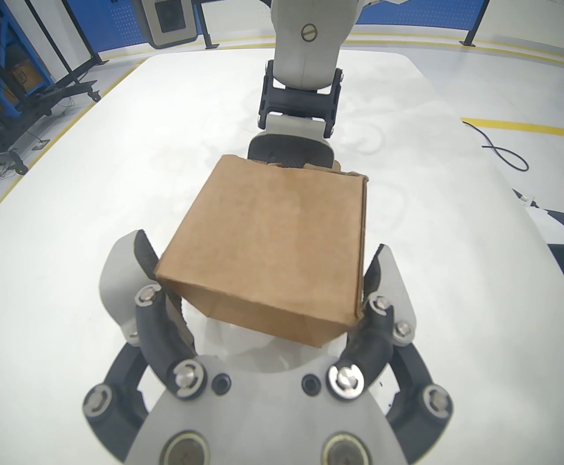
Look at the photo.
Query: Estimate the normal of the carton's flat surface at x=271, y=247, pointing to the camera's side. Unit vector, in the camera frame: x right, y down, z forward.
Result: [0.05, -0.53, -0.85]
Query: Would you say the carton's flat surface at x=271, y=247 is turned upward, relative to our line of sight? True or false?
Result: True
